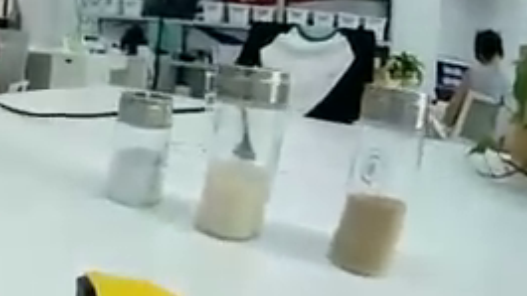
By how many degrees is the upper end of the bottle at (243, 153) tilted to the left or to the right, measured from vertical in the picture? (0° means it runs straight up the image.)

9° to the right

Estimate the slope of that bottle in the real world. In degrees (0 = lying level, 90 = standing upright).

89°

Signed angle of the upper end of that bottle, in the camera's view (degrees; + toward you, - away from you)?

12

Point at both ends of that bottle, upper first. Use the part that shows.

(254, 67) and (226, 239)

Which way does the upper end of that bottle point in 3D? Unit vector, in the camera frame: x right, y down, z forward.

x=0.15, y=-0.97, z=-0.18

